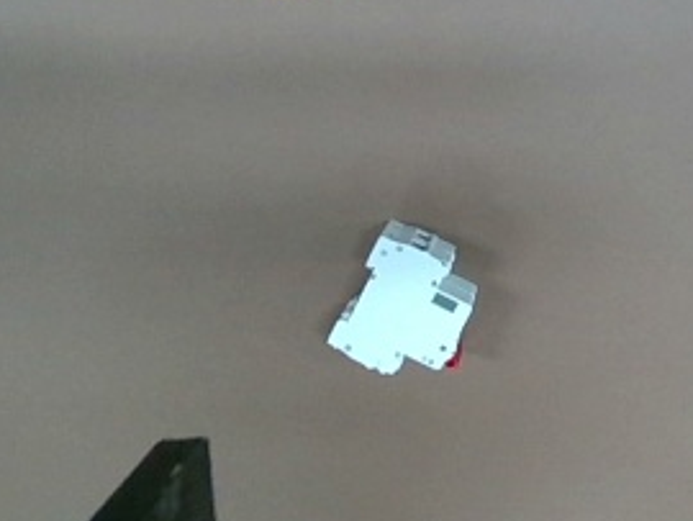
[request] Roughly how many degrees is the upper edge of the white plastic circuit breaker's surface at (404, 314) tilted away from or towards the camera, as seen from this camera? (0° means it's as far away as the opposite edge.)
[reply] Towards by 20°
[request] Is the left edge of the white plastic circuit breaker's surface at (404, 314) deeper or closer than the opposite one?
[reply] Deeper
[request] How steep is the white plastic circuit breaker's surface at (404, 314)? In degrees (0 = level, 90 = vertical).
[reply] 2°
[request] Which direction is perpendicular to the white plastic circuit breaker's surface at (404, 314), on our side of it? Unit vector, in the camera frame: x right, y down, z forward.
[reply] x=-0.20, y=0.29, z=-0.94
